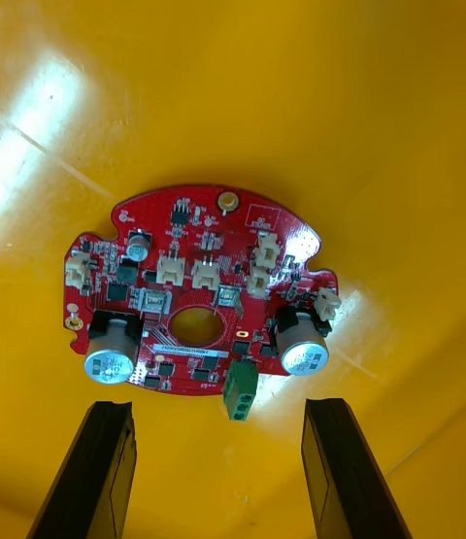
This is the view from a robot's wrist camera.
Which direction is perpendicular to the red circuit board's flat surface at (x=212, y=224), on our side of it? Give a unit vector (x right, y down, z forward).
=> [0.09, 0.56, -0.83]
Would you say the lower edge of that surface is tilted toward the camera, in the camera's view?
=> no
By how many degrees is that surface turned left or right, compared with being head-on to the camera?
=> 3 deg right
